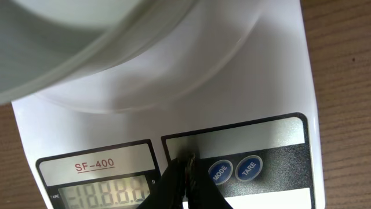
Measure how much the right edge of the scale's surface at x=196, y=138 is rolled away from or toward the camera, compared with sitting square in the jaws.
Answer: 6 degrees toward the camera
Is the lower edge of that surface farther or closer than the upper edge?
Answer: farther
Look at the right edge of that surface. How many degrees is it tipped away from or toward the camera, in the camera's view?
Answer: 3 degrees toward the camera
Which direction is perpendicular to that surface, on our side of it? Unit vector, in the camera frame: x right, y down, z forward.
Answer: (-0.11, 0.18, -0.98)
